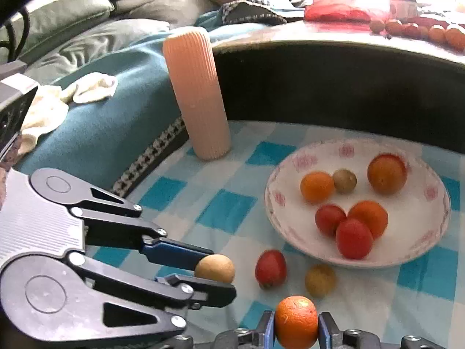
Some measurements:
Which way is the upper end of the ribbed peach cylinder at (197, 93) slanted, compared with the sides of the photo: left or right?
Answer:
left
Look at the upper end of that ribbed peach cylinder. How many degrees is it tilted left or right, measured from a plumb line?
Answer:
4° right
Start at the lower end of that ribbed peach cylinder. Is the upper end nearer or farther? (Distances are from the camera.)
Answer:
nearer
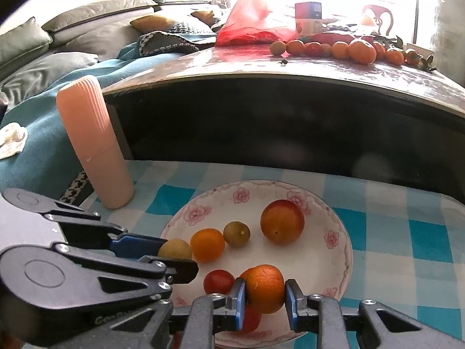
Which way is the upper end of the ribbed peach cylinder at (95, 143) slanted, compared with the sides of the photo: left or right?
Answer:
left
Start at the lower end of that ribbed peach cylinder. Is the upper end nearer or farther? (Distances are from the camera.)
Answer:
nearer
